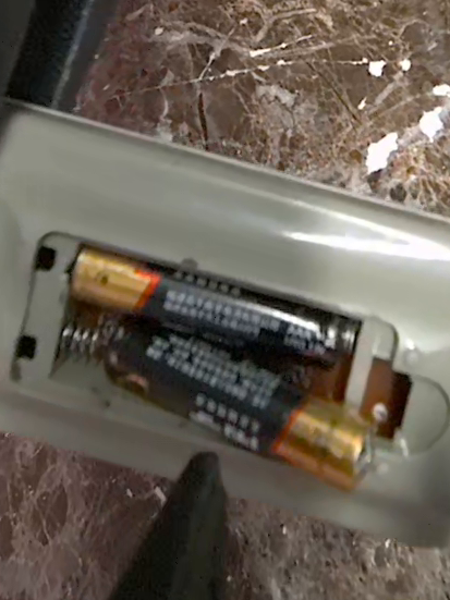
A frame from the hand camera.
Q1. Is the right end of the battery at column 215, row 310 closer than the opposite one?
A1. yes

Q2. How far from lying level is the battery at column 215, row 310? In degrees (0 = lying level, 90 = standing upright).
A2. 17 degrees

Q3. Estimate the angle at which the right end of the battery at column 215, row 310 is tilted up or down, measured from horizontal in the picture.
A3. 16 degrees down

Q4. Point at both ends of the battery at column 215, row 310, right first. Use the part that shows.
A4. column 355, row 351 and column 71, row 268

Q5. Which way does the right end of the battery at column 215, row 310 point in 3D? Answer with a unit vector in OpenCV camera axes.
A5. x=0.95, y=0.27, z=-0.13

